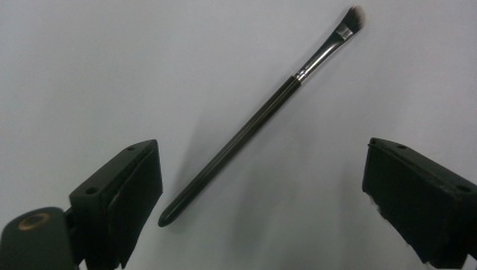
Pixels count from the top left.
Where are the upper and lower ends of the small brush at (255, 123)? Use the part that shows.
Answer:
(361, 13) and (158, 224)
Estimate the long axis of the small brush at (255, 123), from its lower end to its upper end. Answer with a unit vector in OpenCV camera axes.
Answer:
[0.69, -0.72, 0.04]
